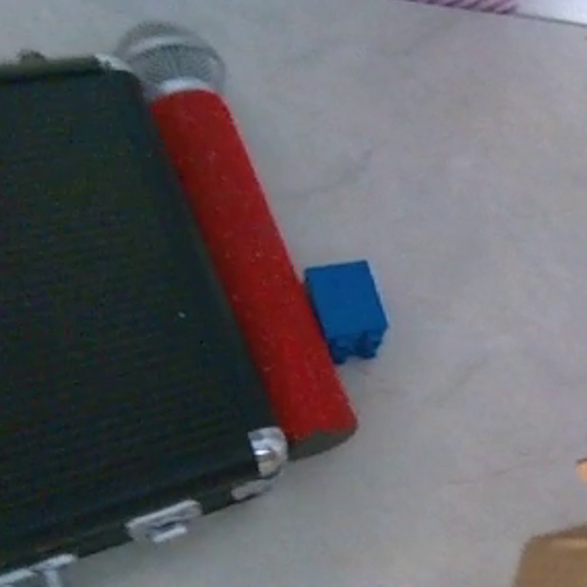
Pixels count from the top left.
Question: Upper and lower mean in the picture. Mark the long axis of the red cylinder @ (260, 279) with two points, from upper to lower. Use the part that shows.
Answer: (183, 90) and (329, 448)

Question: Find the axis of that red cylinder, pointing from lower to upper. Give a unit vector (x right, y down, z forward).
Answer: (-0.33, -0.87, 0.38)

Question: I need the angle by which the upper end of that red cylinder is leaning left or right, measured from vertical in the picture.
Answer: Left by 22 deg

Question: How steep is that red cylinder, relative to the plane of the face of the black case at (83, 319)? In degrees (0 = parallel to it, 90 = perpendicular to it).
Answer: 1 deg

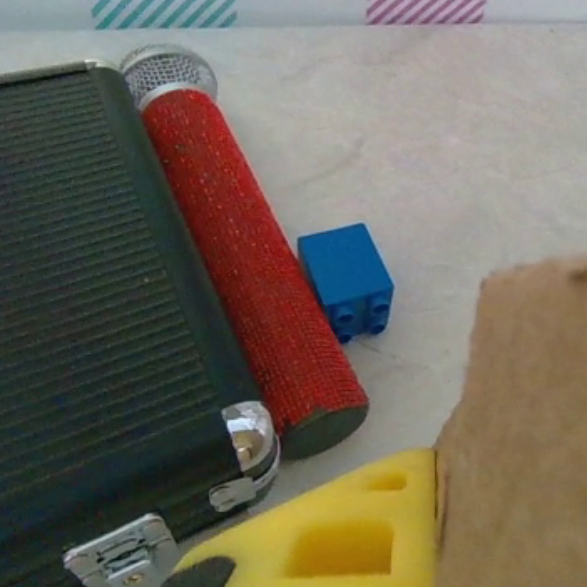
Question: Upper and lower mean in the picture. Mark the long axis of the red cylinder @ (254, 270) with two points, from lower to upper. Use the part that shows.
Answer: (338, 441) and (167, 92)

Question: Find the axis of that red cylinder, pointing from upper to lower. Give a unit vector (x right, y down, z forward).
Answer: (0.39, 0.77, -0.50)

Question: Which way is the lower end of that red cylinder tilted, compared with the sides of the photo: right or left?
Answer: Right

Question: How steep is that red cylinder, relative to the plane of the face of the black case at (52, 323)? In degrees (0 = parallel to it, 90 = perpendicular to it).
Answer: 1 deg

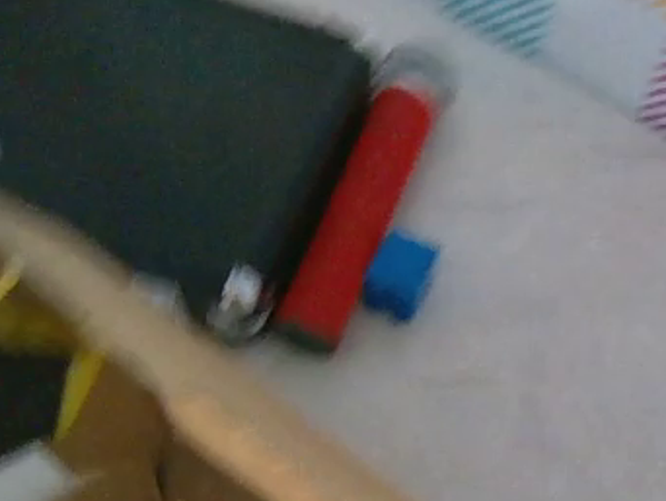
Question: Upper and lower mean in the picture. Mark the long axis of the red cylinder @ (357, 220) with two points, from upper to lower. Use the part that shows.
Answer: (415, 88) and (302, 345)

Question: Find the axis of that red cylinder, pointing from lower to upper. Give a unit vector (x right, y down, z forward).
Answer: (0.36, -0.78, 0.50)

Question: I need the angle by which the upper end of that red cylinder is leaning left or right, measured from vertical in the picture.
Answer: Right by 24 deg

